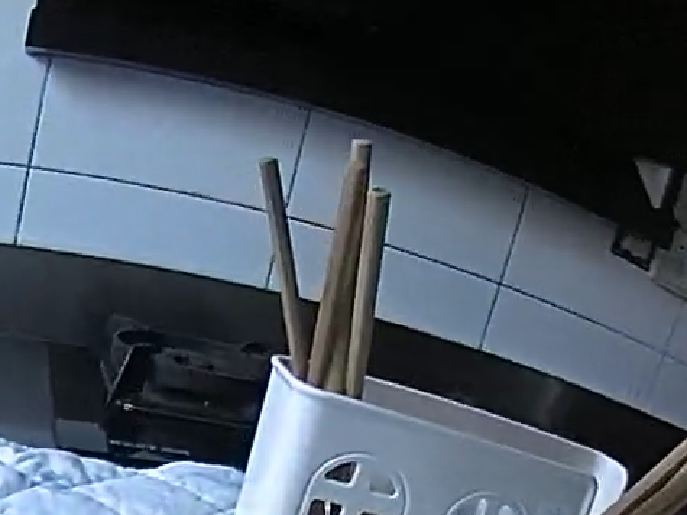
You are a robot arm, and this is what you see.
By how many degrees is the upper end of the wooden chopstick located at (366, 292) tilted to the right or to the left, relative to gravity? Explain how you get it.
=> Ends: upper (378, 187); lower (352, 397)
Axis, lower to upper (right, down, forward): [0.11, -0.91, -0.41]
Up: [0.27, -0.96, -0.03]
Result: 8 degrees to the left.
